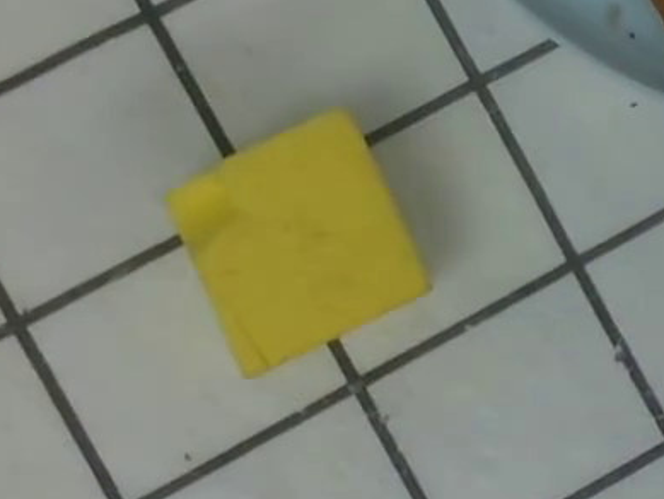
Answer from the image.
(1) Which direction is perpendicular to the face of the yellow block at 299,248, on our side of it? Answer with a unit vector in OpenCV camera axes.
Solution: [0.00, -0.08, -1.00]
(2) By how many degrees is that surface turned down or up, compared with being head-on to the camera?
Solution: Up by 5°
